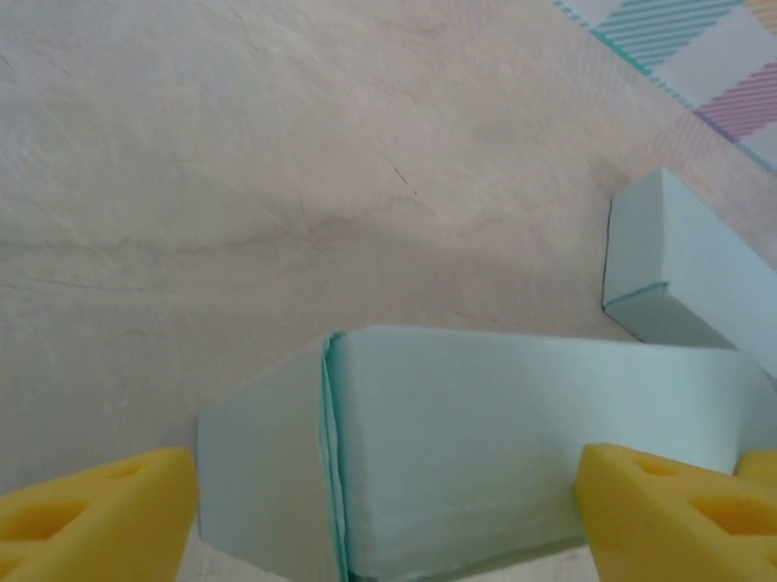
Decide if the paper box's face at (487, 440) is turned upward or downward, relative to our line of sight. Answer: up
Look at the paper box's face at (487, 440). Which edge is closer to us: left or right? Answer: left
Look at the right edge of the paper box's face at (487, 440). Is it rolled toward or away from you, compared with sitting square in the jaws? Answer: away
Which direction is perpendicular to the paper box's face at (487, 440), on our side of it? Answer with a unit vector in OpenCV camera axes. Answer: [0.52, -0.37, -0.77]
